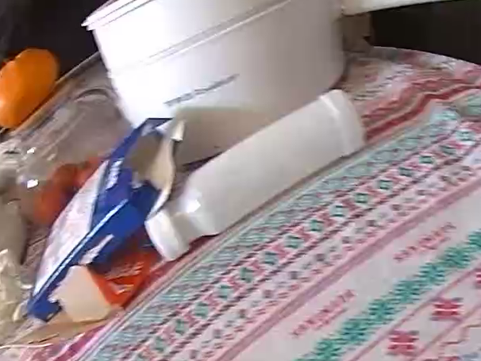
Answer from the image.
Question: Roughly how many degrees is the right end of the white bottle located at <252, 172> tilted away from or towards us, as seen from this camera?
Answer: away from us by 3 degrees

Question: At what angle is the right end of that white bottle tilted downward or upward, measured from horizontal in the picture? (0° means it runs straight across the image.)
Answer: upward by 33 degrees

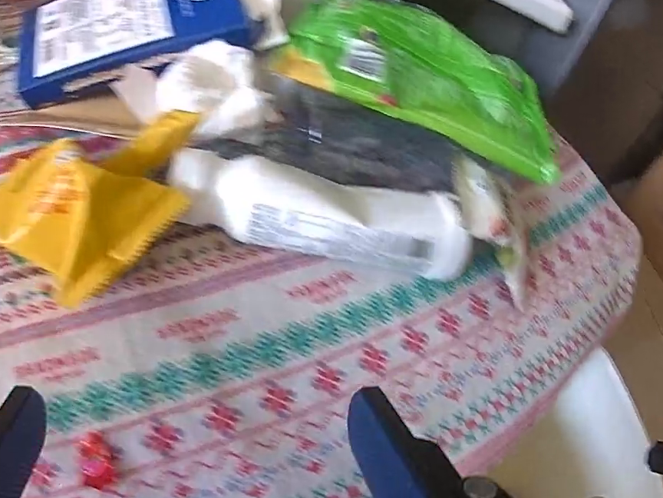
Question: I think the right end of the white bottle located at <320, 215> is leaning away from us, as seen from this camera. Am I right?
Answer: yes

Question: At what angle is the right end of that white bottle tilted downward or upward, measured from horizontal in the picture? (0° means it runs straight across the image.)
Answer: downward by 13 degrees

